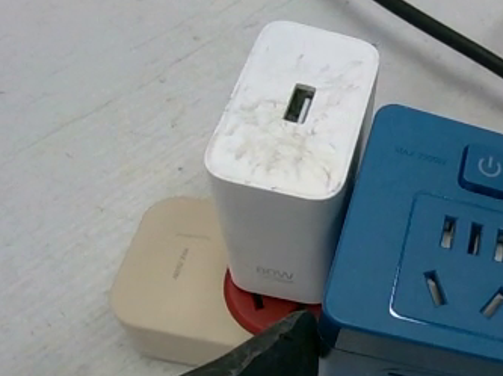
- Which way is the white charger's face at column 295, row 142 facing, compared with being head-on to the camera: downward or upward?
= Up
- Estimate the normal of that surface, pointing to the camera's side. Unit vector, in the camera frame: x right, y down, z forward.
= [-0.09, -0.51, -0.86]
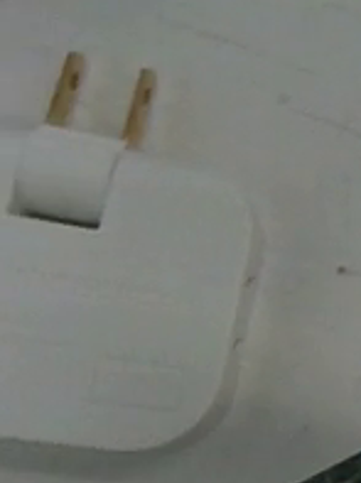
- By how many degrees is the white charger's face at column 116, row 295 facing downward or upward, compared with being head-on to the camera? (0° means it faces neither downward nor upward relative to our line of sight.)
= Up by 8°
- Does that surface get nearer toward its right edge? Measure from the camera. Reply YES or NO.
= YES
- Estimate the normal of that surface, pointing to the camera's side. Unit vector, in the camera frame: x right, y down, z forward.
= [-0.17, -0.18, -0.97]
